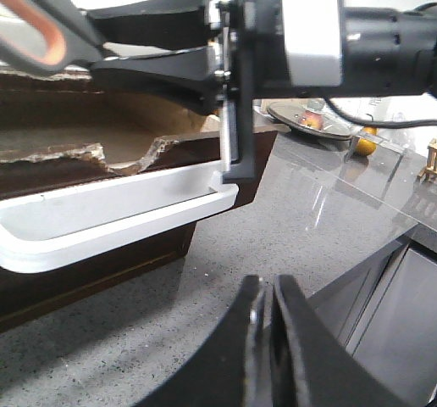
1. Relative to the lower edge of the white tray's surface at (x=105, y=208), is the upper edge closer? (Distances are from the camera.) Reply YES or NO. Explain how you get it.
Normal (right, down, forward): (0.74, 0.40, -0.54)
Result: YES
